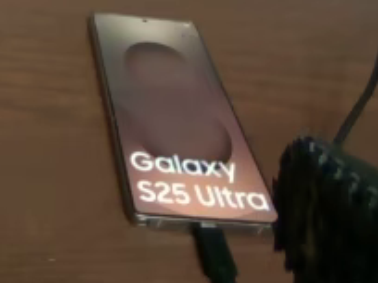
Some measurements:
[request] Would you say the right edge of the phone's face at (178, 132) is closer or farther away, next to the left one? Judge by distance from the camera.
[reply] Farther away.
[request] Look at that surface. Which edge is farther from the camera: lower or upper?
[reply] The upper edge.
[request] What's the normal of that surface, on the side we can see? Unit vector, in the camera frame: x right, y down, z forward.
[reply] [0.33, -0.67, -0.67]
